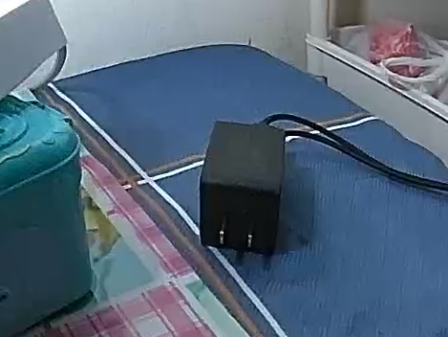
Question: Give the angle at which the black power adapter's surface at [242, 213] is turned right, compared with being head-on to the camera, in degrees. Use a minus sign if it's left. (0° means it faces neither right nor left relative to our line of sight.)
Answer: -4

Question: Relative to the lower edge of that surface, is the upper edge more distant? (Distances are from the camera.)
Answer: no

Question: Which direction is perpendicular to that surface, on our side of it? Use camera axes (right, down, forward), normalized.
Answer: x=-0.08, y=0.47, z=-0.88

